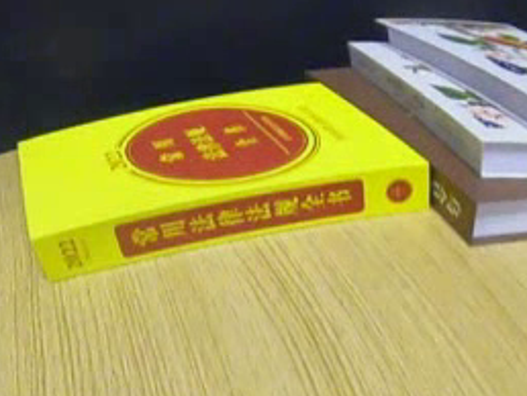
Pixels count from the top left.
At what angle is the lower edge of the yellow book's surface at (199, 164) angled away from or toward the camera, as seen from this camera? toward by 61 degrees
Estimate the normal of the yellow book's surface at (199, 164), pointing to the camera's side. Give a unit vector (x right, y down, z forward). x=-0.09, y=-0.84, z=-0.54
